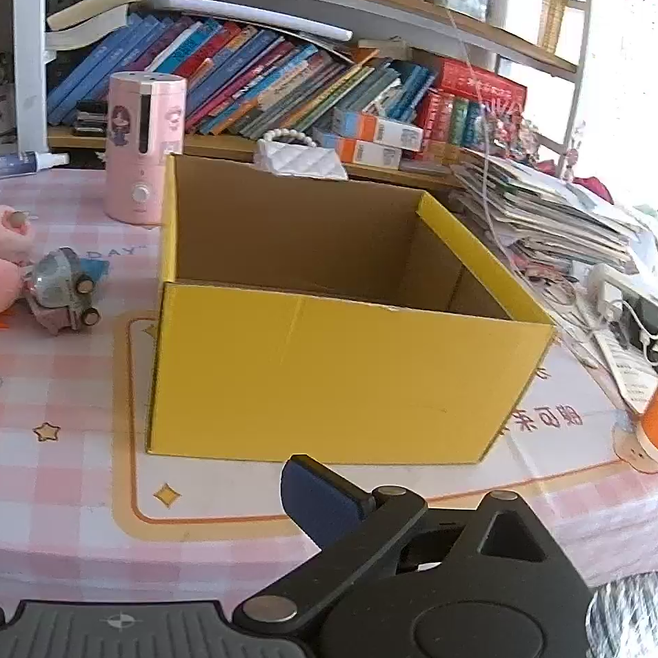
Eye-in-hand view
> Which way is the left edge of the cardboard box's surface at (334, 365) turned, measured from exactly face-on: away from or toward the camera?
Toward.
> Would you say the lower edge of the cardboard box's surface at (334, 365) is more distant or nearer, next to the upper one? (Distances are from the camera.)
More distant.
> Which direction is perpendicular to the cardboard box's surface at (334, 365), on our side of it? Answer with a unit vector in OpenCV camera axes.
[0.23, 0.58, -0.78]
